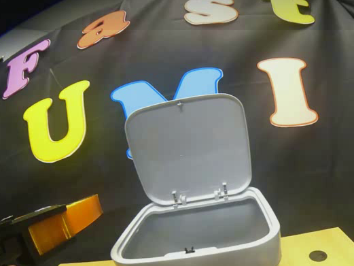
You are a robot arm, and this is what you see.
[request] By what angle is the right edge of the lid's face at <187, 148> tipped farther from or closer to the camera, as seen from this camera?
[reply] 3° closer
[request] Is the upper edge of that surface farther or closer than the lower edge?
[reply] Closer
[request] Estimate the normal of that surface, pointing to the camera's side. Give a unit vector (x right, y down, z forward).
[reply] [-0.10, 0.07, -0.99]
